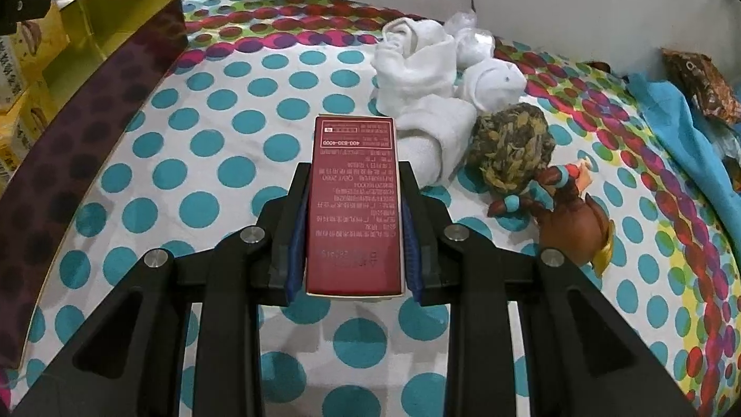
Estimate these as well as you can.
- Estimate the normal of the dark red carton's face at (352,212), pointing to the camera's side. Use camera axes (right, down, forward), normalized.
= [0.05, -0.29, -0.96]
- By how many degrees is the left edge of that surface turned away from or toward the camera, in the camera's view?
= 0°
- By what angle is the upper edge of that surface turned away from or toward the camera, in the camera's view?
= 16° away from the camera
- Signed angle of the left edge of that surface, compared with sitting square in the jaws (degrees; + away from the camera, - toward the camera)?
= 0
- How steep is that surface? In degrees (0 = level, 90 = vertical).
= 16°
